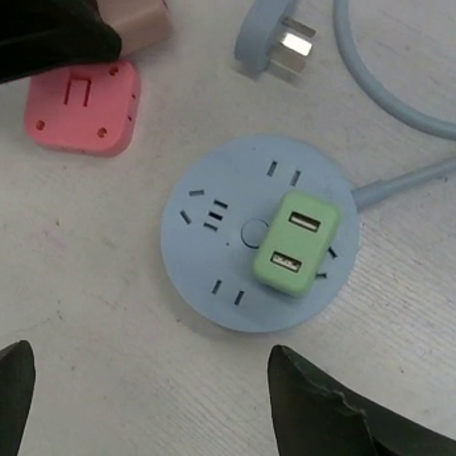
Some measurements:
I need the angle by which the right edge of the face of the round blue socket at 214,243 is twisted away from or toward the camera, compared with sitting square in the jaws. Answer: toward by 14 degrees
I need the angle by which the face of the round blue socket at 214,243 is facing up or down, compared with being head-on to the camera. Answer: up by 7 degrees
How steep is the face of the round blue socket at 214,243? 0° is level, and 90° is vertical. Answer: 0 degrees
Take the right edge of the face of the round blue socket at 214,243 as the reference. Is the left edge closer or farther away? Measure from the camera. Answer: farther away
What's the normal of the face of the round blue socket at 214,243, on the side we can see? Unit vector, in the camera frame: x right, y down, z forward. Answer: x=-0.14, y=-0.14, z=-0.98
